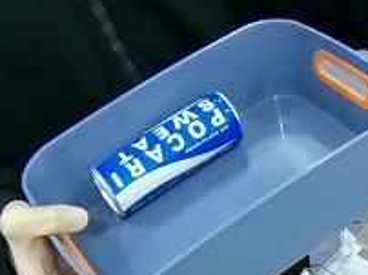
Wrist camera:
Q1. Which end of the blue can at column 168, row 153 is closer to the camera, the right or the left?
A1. The left end

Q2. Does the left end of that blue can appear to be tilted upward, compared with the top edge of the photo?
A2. No

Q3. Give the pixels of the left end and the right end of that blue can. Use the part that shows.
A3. column 102, row 196 and column 235, row 111

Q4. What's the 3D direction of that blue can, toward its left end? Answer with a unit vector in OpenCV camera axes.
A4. x=-0.82, y=0.52, z=-0.25

